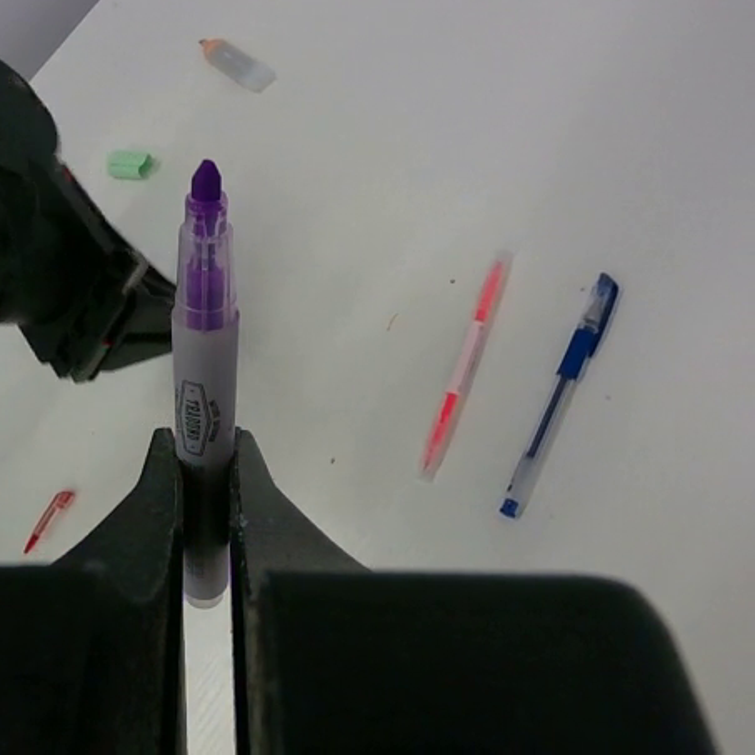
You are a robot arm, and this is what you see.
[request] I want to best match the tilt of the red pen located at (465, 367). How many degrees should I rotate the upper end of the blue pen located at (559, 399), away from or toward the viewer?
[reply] turn it away from the viewer by 2°
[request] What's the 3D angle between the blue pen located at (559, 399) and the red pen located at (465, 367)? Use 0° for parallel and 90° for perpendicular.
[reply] 6°
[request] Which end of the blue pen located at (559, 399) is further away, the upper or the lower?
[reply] upper
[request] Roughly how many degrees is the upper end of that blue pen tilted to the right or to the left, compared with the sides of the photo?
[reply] right by 24°
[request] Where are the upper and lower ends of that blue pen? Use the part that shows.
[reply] (614, 276) and (506, 515)
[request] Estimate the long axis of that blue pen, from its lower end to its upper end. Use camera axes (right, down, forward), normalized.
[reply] (0.44, -0.86, 0.26)
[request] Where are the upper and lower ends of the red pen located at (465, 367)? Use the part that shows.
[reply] (505, 253) and (425, 478)
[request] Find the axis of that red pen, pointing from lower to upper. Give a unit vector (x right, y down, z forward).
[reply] (0.34, -0.88, 0.31)
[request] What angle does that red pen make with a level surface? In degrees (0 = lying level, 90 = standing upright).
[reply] 1°
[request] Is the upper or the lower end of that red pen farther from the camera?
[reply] upper
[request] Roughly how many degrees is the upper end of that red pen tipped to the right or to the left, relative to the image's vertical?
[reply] right by 20°
